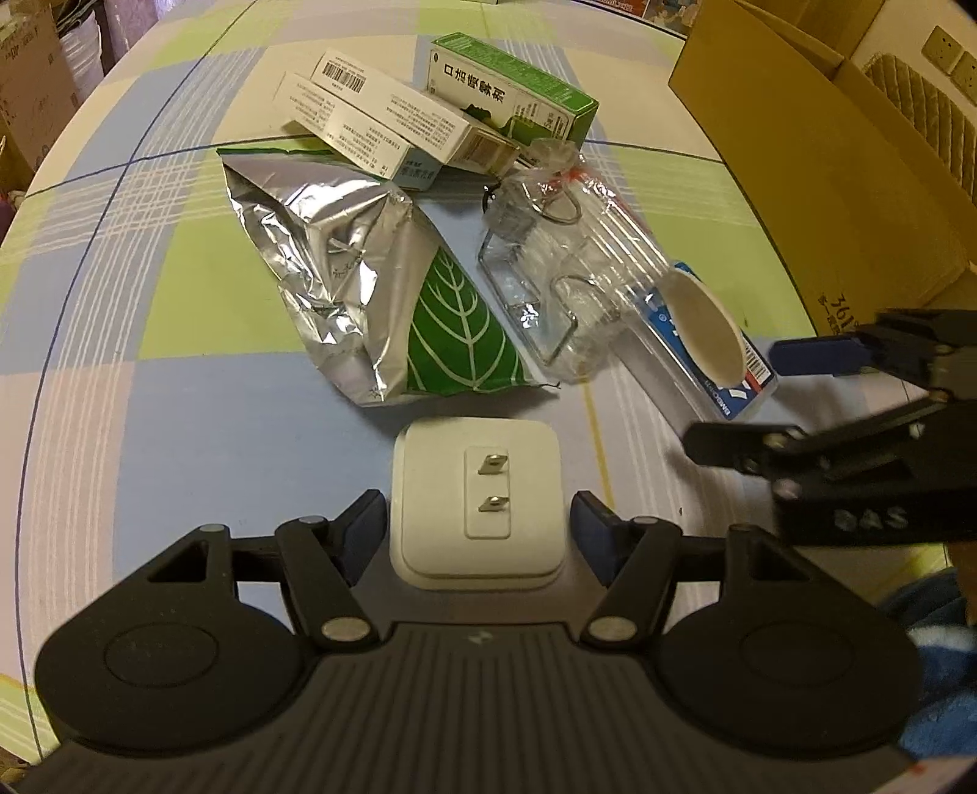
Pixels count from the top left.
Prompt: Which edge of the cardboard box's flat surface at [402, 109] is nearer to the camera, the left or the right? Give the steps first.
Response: Normal (right, down, forward): x=-0.38, y=0.33, z=-0.86
Result: Right

